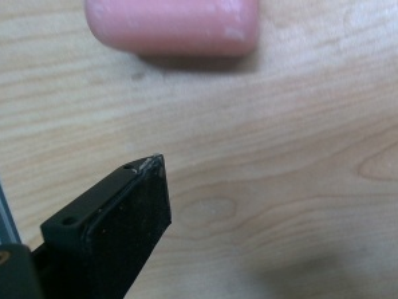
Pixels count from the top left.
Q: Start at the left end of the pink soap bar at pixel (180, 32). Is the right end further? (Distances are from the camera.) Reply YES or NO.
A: NO
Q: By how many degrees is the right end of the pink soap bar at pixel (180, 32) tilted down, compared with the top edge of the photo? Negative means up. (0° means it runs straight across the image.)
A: 0
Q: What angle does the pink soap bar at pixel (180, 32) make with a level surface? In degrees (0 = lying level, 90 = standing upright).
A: 0°.
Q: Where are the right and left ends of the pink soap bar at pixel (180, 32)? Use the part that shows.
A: (258, 32) and (90, 32)
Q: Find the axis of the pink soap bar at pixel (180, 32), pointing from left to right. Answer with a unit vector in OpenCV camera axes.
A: [0.98, -0.01, -0.22]
